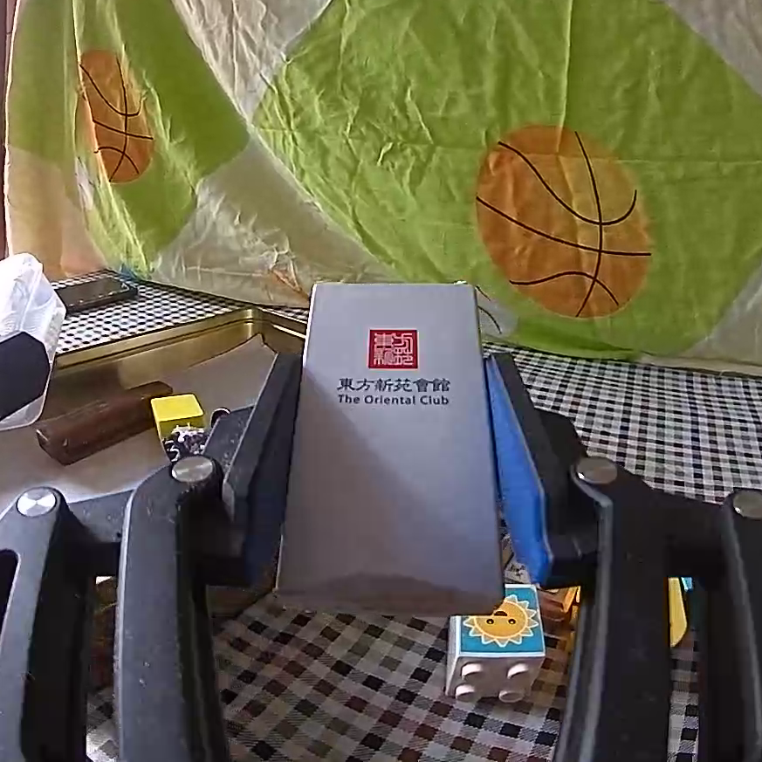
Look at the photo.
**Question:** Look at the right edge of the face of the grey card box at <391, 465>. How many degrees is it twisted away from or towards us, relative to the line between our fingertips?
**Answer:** 1° towards us

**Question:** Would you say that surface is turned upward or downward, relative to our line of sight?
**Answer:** upward

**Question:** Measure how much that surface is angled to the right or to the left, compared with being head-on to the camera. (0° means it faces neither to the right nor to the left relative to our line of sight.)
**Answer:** 1° to the left

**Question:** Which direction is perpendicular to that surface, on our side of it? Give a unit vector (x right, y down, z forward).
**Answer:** x=-0.03, y=-0.48, z=-0.88

